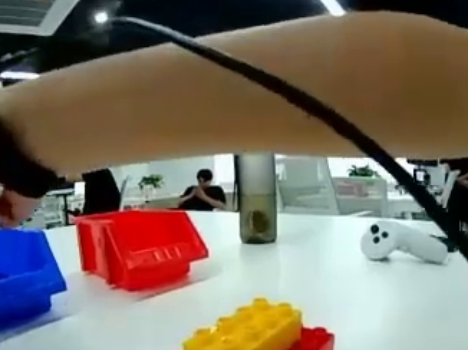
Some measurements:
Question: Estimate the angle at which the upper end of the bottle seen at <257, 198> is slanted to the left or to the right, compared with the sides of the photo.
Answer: Left by 2°.

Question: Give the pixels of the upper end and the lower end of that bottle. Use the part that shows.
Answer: <255, 154> and <259, 243>

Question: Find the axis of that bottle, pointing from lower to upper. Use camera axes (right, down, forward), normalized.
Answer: x=-0.04, y=-1.00, z=0.06

